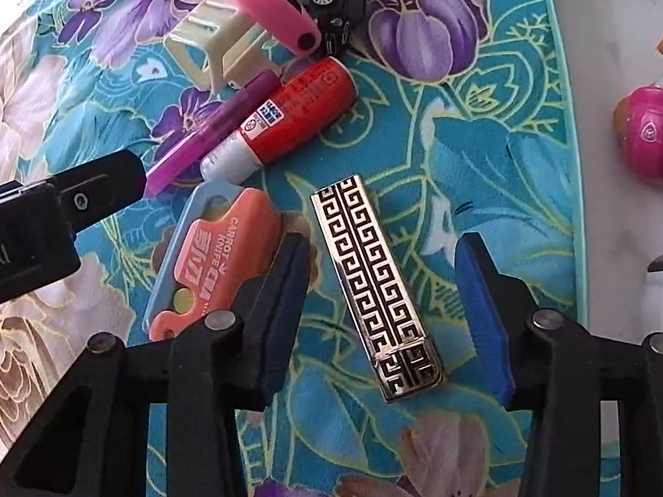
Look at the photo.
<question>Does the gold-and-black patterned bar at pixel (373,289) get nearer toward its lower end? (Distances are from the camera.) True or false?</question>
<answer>true</answer>
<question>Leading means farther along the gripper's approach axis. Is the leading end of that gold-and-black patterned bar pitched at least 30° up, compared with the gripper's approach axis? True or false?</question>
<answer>true</answer>
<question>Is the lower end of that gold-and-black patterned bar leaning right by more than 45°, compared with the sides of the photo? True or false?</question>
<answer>false</answer>
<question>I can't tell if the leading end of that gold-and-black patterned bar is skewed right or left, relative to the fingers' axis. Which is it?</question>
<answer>left</answer>
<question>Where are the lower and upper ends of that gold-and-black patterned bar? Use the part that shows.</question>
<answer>(419,392) and (329,183)</answer>
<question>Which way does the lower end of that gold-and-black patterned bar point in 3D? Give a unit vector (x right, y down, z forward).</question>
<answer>x=0.33, y=0.88, z=-0.35</answer>
